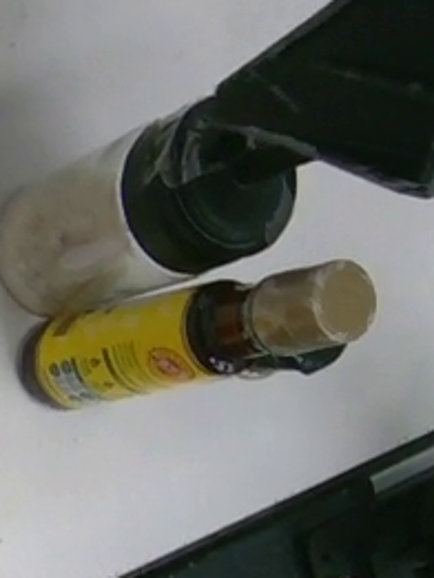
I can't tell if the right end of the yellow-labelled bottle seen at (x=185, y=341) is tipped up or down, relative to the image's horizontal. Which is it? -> Up
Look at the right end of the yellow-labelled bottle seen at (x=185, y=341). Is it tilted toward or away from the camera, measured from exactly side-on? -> Toward
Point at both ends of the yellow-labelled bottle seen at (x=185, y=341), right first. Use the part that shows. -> (x=377, y=302) and (x=20, y=374)
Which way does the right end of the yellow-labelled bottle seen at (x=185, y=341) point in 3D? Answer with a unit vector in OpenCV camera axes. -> [0.75, -0.17, -0.64]
